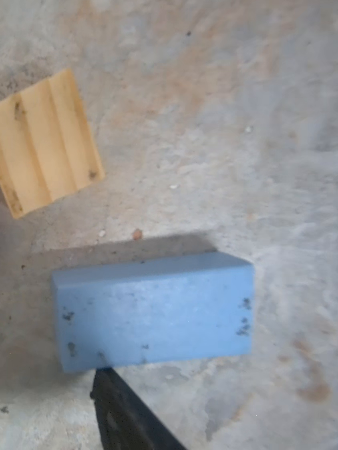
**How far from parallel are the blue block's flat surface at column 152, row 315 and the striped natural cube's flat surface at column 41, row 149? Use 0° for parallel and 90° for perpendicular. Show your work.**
Normal (right, down, forward): (0.48, 0.18, -0.86)
Other normal: (0.49, 0.19, -0.85)
Result: 1 deg.

